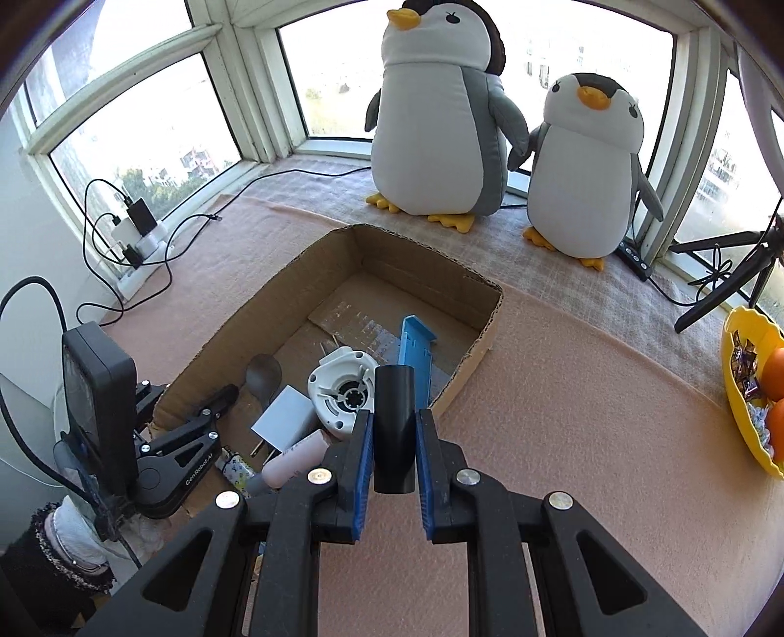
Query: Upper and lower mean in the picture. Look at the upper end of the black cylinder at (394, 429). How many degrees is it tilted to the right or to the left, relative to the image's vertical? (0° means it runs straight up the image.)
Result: to the right by 1°
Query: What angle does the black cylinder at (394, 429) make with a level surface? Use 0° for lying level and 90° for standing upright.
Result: 15°
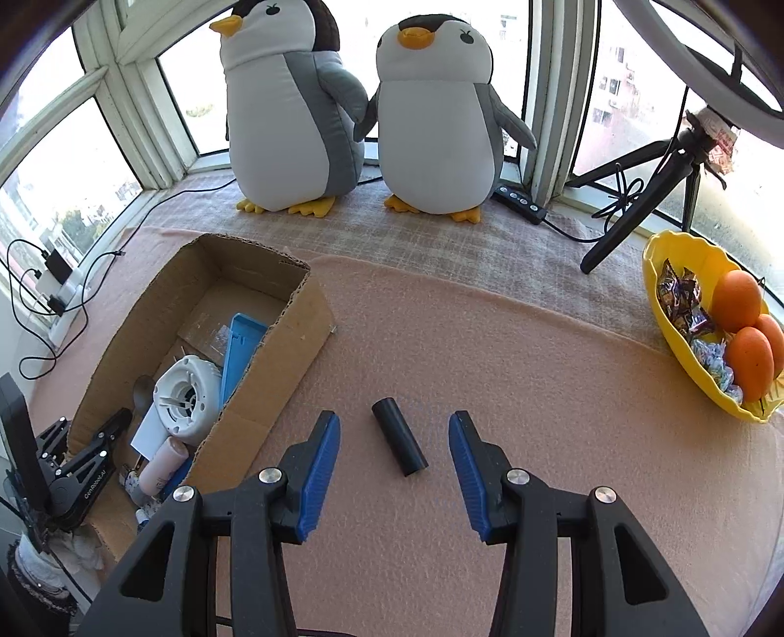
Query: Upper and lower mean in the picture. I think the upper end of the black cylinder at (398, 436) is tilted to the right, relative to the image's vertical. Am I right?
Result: nope
